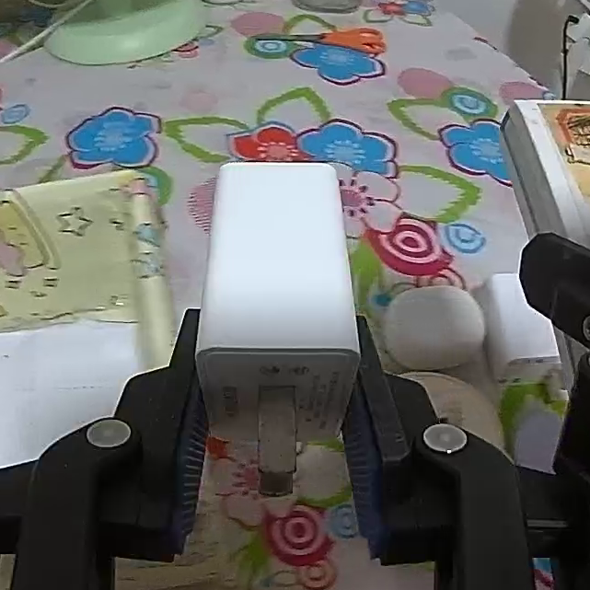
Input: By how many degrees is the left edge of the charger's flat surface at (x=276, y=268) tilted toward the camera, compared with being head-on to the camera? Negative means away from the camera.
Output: 2
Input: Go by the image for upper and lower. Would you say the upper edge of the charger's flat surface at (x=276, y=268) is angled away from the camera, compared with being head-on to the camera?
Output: Yes
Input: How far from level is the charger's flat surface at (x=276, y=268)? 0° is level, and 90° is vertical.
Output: 3 degrees
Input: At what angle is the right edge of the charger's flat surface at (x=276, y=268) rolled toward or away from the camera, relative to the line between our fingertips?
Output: 0 degrees
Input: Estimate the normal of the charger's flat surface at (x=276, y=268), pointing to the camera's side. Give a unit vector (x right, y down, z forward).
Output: x=0.06, y=-0.57, z=-0.82
